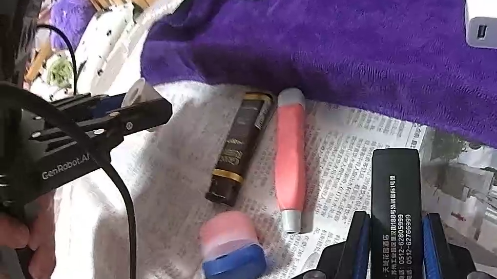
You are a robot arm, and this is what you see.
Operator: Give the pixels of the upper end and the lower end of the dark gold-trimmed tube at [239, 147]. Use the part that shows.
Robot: [262, 90] and [220, 205]
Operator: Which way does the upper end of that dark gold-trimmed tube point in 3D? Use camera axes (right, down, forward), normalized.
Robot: [0.34, -0.88, 0.33]
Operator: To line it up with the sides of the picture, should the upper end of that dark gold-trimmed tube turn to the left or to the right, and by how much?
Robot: turn it left by 20 degrees
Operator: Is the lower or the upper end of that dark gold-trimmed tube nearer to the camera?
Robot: lower
